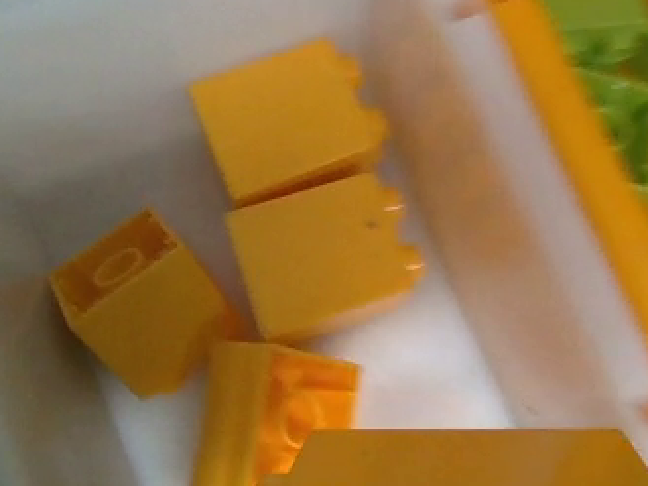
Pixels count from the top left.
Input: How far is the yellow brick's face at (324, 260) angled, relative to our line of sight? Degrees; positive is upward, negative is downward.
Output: 11
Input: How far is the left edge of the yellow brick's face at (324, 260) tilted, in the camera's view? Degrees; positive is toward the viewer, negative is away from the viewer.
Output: 1
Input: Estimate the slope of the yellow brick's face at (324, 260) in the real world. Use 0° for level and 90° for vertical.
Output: 2°.
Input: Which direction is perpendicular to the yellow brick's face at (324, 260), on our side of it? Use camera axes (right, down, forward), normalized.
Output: [0.02, -0.21, -0.98]
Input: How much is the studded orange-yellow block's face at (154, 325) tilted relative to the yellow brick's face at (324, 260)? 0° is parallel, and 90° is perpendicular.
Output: 33°.
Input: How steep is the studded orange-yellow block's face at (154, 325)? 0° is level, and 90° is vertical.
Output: 35°.
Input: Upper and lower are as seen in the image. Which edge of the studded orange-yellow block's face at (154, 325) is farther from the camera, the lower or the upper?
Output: The lower edge.
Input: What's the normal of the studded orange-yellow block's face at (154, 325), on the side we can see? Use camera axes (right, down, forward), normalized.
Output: [0.30, 0.28, -0.91]
